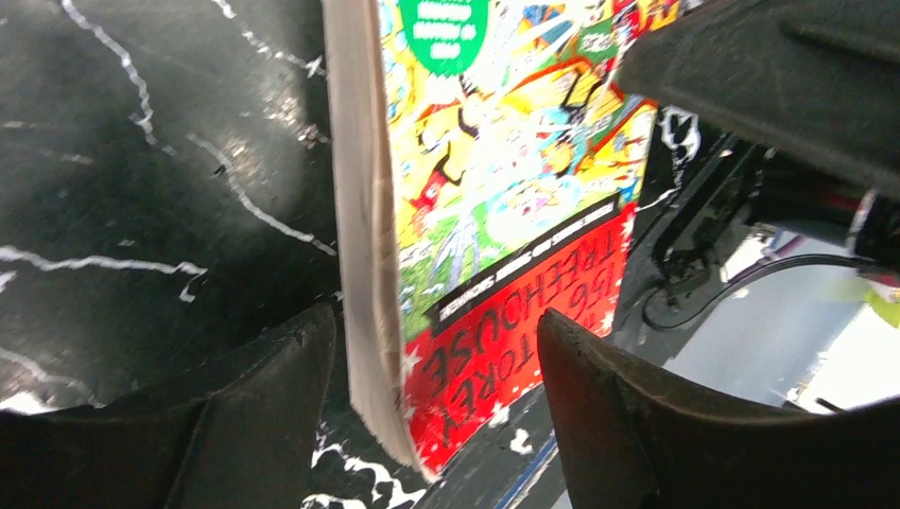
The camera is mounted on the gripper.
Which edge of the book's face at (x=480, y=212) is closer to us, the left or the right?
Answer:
left
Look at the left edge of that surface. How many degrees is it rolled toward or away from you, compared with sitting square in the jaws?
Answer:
40° toward
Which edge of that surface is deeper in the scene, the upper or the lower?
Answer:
lower
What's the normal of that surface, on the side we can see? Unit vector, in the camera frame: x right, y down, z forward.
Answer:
[0.66, 0.28, -0.70]
